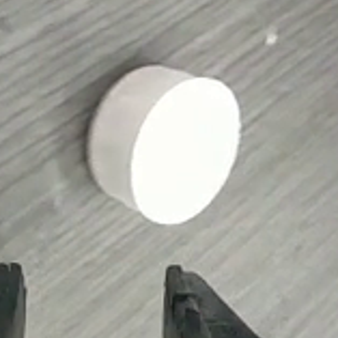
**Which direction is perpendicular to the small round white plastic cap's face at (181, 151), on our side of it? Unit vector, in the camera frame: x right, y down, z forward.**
(0.69, 0.36, -0.63)

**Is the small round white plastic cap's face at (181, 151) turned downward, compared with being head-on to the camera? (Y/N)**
Y

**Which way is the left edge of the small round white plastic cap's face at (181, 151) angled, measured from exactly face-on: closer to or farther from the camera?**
closer

